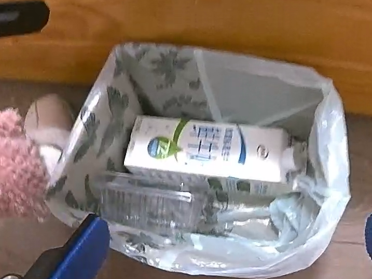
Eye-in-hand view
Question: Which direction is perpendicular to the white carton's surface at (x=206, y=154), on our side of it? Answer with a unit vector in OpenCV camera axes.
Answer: x=-0.18, y=-0.40, z=-0.90

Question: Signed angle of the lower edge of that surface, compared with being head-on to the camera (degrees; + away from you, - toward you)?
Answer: -21

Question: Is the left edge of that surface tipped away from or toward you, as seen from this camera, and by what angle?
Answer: Away from me by 7 degrees.

